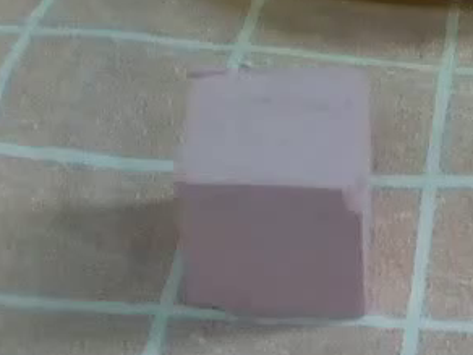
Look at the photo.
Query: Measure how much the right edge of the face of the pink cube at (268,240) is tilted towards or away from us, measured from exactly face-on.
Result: Towards us by 9 degrees
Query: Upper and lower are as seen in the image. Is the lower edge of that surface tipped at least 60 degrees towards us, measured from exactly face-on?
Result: No
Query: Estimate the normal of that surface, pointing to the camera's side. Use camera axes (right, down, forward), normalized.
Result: x=-0.13, y=0.66, z=-0.74
